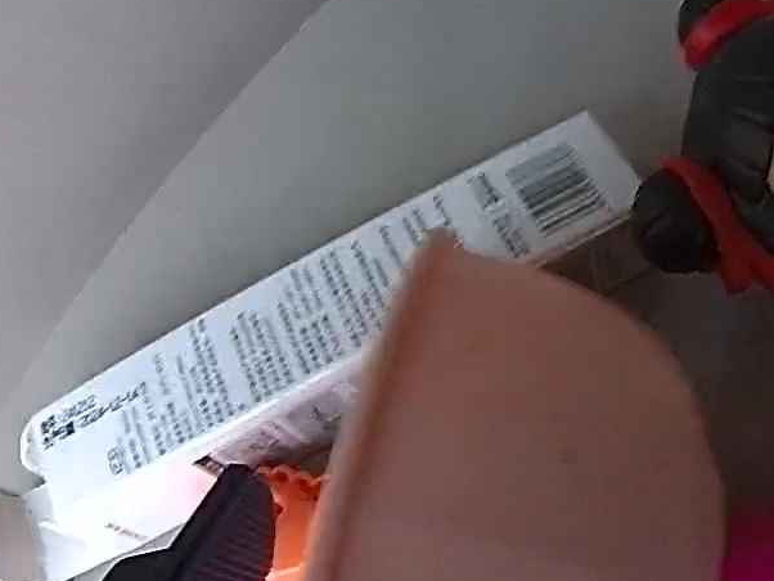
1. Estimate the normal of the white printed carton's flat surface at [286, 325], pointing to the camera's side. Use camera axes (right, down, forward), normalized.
(-0.30, -0.46, -0.83)
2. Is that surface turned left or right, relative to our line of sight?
Left.
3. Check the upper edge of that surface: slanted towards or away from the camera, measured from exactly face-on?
Away.
